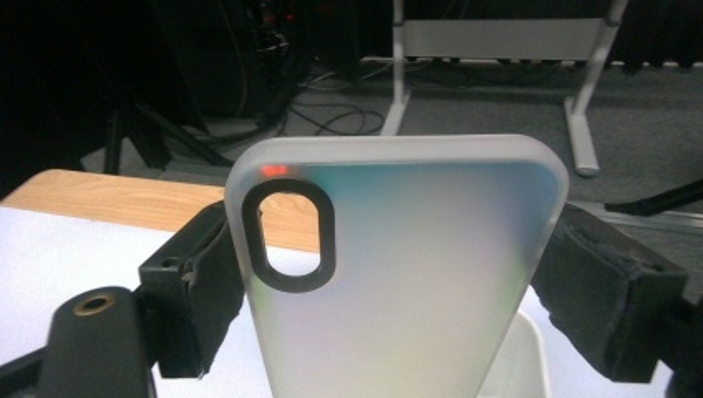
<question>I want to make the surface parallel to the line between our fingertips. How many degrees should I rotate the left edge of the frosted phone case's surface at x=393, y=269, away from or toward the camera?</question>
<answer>turn it away from the camera by 2°</answer>
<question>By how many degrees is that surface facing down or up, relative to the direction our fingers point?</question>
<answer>down by 14°</answer>
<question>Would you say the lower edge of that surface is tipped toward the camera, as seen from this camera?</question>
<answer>no</answer>
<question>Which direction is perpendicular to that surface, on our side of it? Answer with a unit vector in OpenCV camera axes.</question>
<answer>[0.05, 0.52, -0.86]</answer>
